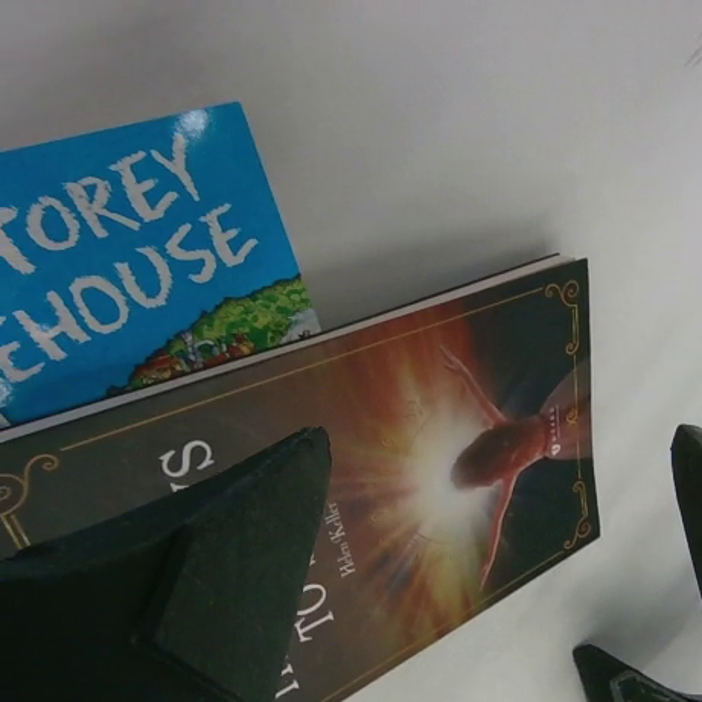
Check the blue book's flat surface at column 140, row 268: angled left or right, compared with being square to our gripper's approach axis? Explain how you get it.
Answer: Normal (right, down, forward): x=0.32, y=0.24, z=-0.92
Fingers: x=0.16, y=-0.75, z=0.64
Result: Right.
